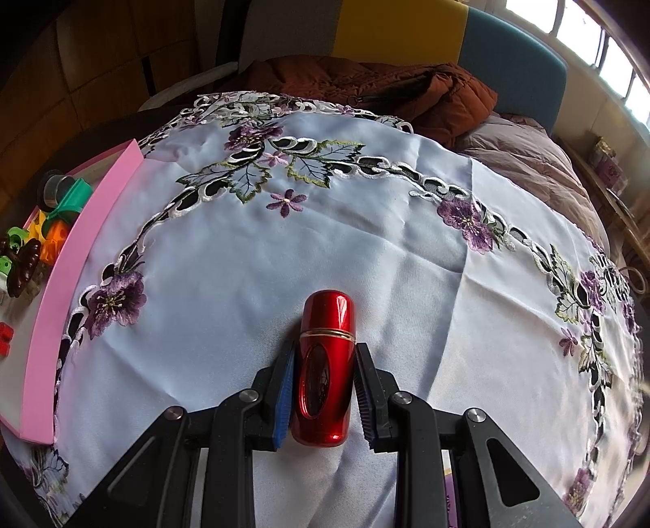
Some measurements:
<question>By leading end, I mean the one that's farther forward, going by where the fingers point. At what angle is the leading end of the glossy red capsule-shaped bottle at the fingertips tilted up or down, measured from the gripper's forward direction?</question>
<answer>54° up.</answer>
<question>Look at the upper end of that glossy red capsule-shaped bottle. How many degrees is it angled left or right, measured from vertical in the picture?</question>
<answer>4° right.</answer>
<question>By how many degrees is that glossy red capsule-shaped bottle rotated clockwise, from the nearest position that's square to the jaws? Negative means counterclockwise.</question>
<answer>5</answer>
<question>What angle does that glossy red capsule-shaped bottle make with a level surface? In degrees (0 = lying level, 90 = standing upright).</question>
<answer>8°.</answer>
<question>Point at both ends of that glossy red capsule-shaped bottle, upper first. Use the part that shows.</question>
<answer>(332, 290) and (320, 447)</answer>
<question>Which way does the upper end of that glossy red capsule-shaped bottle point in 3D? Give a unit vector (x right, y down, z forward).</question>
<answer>x=0.07, y=-0.90, z=0.44</answer>
